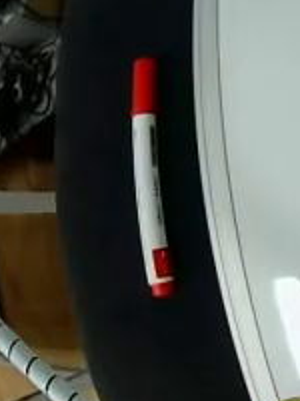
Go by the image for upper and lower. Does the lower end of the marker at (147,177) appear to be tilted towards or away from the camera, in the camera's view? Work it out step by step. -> Ends: lower (164,297); upper (145,57)
Axis, upper to lower (right, down, forward): (0.12, 0.98, -0.13)
Result: Towards.
